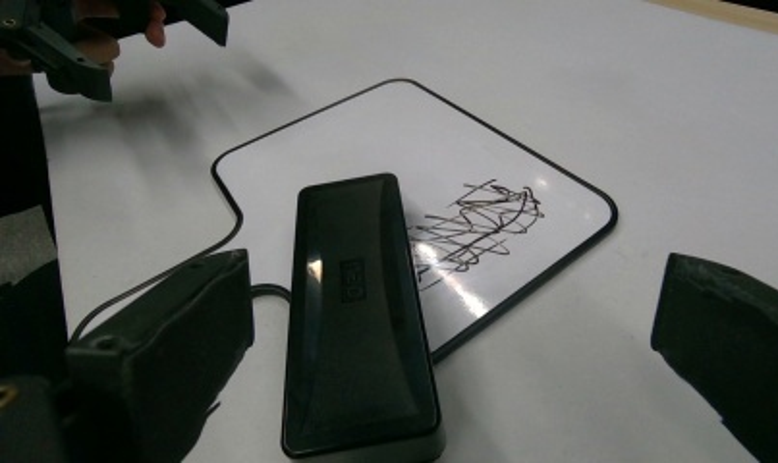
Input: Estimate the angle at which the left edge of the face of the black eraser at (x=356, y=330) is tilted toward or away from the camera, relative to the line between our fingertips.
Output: 7° away from the camera
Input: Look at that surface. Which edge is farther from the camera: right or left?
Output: The left edge
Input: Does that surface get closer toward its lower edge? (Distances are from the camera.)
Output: Yep
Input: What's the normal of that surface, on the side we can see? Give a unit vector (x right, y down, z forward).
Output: x=-0.15, y=-0.68, z=-0.72
